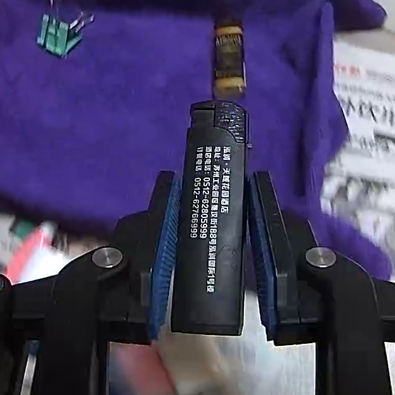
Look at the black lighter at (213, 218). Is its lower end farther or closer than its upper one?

closer

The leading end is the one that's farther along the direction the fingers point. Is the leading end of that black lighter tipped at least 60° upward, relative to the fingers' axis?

no

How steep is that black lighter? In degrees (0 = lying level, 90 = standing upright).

5°

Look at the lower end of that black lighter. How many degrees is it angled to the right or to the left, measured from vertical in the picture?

4° left

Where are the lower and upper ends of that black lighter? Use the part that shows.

(205, 335) and (220, 100)

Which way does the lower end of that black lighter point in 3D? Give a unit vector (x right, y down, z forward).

x=-0.08, y=0.94, z=-0.34

